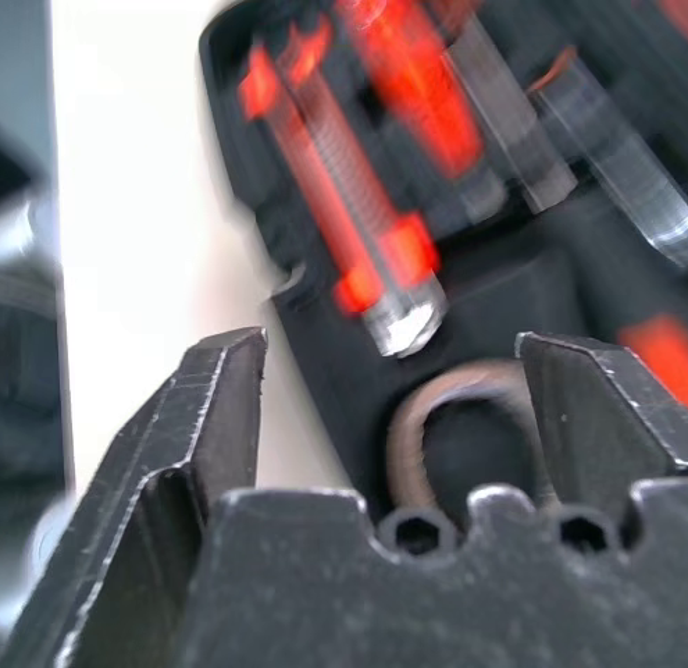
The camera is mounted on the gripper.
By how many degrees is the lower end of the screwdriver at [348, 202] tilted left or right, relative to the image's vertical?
29 degrees right
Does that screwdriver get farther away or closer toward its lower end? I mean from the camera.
closer
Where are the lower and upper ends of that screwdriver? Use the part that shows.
[427, 345] and [260, 42]
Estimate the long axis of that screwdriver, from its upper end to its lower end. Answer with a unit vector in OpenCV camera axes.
x=0.40, y=0.83, z=-0.40
